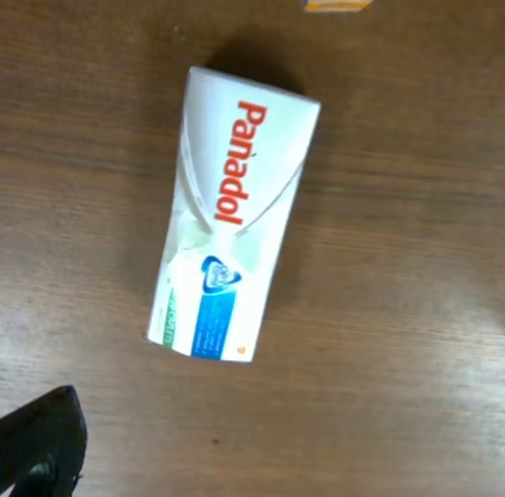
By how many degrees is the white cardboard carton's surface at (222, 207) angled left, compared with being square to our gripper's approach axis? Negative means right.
-1
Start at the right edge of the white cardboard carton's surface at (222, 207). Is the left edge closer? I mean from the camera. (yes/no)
no
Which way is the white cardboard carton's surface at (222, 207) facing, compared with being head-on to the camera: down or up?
down
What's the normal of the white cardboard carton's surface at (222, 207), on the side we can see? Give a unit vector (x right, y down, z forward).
[-0.09, 0.30, -0.95]
